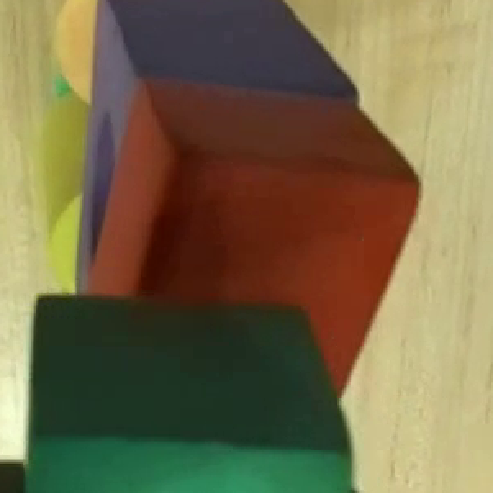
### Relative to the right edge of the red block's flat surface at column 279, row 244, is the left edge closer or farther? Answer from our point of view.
closer

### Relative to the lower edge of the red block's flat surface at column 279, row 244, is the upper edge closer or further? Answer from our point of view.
closer

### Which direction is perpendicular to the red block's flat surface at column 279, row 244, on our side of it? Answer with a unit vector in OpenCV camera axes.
[0.14, 0.40, -0.91]

